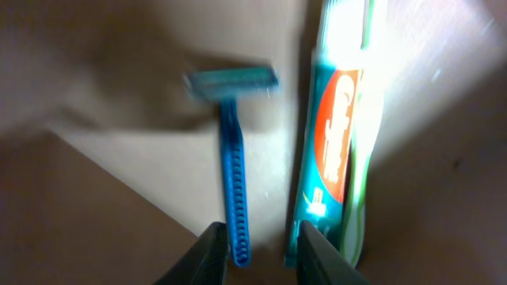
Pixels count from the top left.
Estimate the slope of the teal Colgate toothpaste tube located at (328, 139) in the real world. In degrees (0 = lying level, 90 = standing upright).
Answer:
1 deg
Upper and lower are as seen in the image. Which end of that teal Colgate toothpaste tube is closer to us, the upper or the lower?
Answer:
upper
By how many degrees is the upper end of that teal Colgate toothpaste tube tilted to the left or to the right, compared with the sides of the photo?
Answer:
right by 7 deg
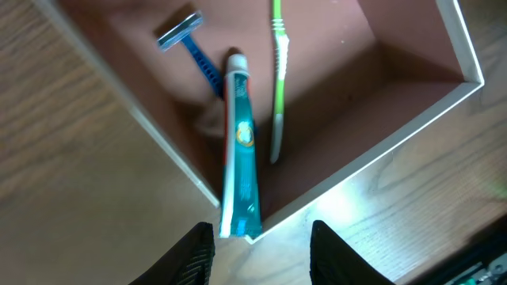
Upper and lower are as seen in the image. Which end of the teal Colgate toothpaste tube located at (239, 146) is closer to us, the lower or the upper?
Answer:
lower
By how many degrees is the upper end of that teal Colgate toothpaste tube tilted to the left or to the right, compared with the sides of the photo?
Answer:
left by 2 deg
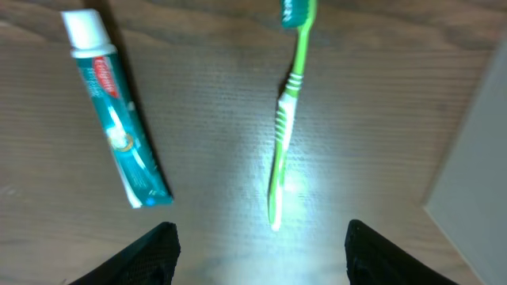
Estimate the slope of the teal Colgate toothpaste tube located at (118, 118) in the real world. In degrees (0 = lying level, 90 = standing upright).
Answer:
3 deg
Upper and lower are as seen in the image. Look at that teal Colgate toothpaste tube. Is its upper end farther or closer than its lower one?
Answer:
closer
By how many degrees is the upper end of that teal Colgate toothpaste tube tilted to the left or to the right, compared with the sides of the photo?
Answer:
left by 19 deg
